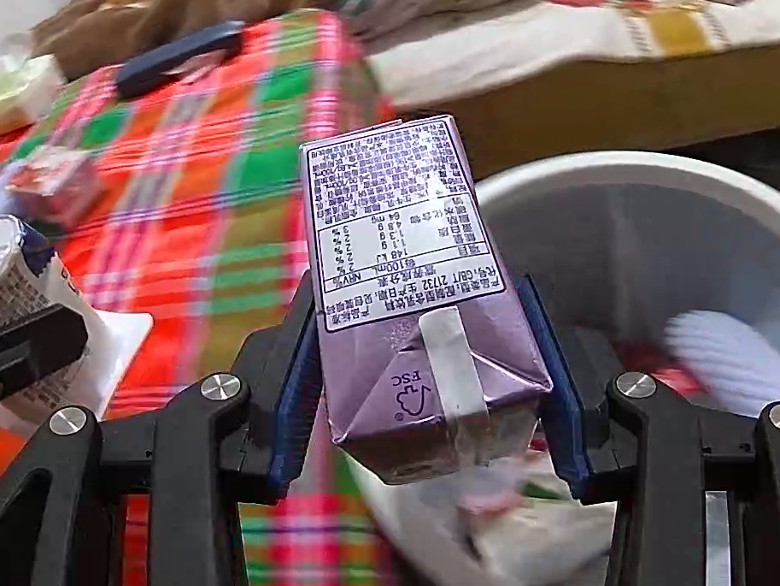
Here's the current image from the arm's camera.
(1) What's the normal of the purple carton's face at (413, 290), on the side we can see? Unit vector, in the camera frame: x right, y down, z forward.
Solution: x=-0.16, y=-0.42, z=-0.89
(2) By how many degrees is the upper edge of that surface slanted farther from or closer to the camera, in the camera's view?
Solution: farther by 25 degrees
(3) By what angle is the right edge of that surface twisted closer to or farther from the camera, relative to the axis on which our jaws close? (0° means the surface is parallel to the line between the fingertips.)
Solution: closer by 7 degrees
